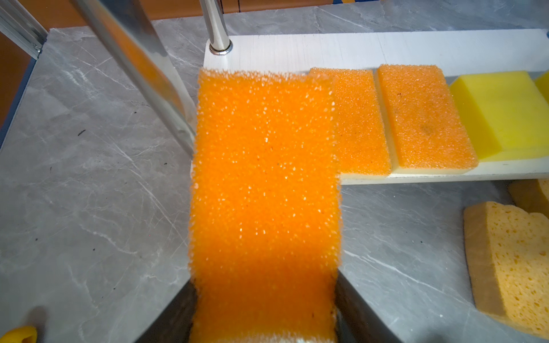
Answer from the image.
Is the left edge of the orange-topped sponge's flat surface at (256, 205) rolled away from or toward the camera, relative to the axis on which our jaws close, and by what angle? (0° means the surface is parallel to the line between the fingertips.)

toward by 3°

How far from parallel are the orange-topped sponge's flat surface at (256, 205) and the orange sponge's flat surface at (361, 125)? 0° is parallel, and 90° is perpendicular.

15°

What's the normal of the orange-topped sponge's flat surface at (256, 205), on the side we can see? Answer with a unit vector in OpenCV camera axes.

[0.09, -0.11, -0.99]

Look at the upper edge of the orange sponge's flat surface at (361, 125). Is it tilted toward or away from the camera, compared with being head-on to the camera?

away

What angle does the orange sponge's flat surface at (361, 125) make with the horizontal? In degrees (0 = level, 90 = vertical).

1°

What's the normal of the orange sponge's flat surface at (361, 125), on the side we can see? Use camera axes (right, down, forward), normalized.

[0.03, -0.36, -0.93]

